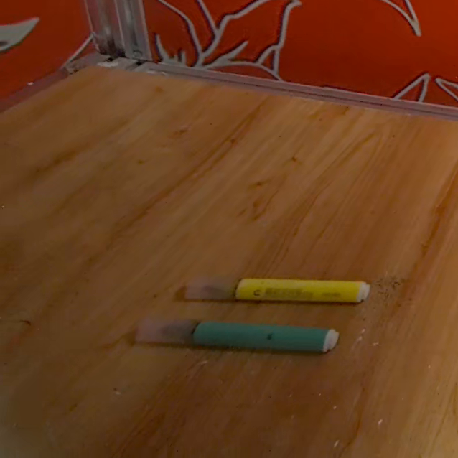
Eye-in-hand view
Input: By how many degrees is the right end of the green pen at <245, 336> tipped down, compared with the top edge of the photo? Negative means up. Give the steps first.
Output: Ends: right <337, 342>; left <135, 330>
Result: 3
